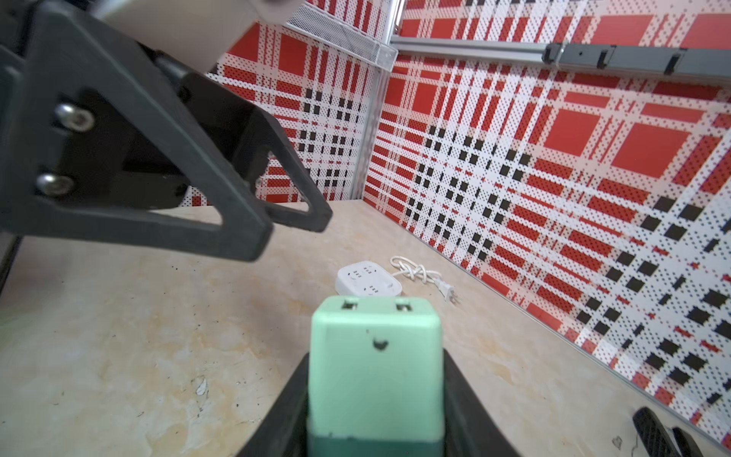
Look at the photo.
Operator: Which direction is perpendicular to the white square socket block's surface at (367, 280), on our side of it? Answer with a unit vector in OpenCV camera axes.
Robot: x=0.24, y=-0.88, z=-0.41
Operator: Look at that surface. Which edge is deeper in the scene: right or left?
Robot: The right edge.
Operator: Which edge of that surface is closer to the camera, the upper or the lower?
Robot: The lower edge.
